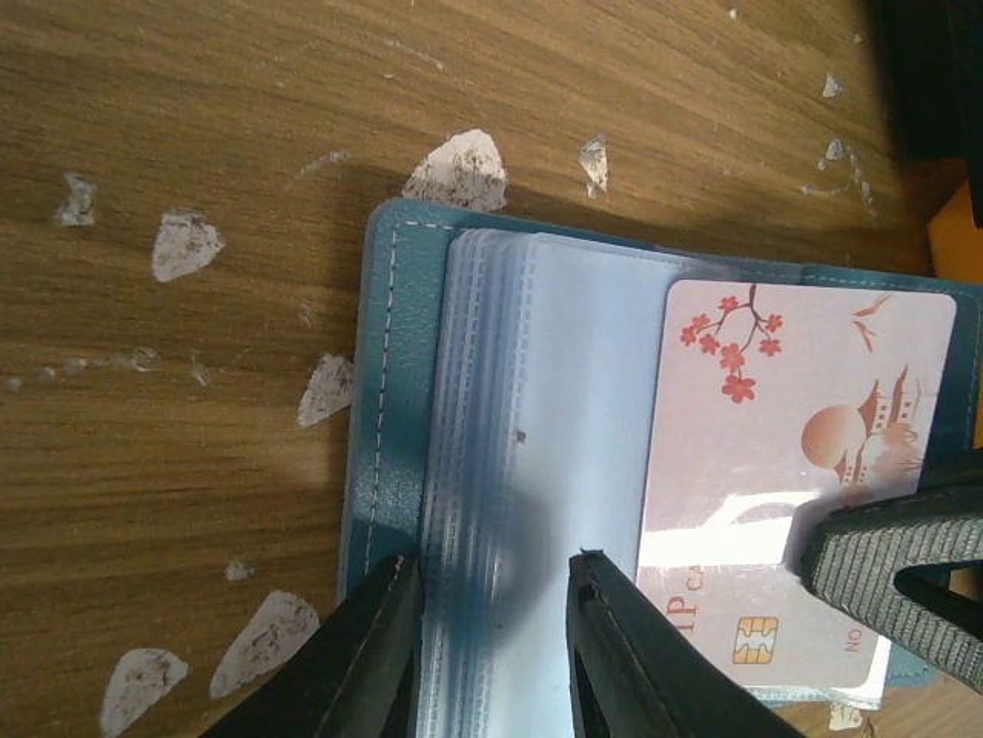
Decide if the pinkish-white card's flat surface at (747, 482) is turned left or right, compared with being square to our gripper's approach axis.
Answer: right
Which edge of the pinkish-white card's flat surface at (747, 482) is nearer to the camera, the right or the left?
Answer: left
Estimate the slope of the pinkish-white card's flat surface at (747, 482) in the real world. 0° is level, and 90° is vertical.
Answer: 21°
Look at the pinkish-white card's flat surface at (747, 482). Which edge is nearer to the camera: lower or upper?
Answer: upper
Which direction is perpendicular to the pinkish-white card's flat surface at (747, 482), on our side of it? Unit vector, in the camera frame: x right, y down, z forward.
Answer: [0.21, 0.13, -0.97]
